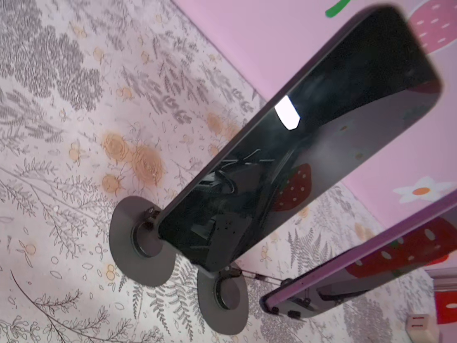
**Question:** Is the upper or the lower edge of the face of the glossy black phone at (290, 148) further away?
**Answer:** lower

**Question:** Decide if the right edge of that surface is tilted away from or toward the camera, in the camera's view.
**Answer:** away

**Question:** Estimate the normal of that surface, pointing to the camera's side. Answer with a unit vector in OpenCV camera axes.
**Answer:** [0.40, 0.38, -0.83]

